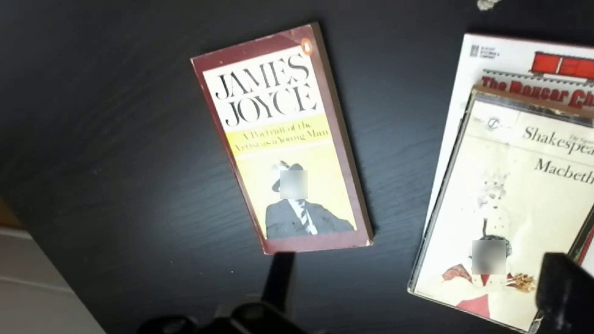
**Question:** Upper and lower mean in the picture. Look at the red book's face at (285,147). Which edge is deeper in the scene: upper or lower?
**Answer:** lower

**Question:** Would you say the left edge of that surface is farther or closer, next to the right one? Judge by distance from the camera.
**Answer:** farther

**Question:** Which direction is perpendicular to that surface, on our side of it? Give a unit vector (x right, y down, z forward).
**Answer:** (-0.34, 0.37, -0.87)

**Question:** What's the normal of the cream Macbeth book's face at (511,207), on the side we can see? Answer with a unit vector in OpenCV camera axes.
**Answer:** (-0.37, 0.39, -0.85)

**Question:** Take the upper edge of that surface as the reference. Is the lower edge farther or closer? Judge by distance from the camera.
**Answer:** farther

